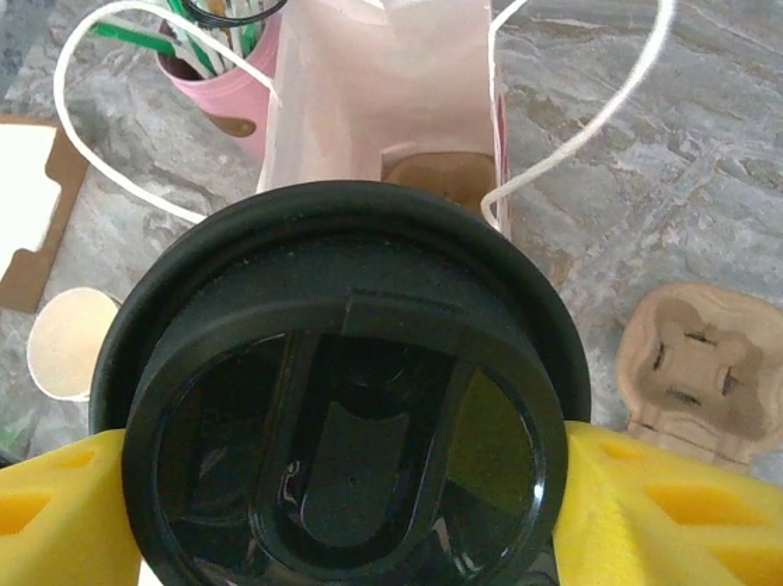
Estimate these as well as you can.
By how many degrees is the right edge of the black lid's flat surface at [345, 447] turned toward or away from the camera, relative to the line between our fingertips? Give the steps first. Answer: Normal (right, down, forward): [0.10, 0.33, -0.94]
Line between the fingertips: [1.00, -0.02, 0.09]
Result: Away from the camera by 1 degree.
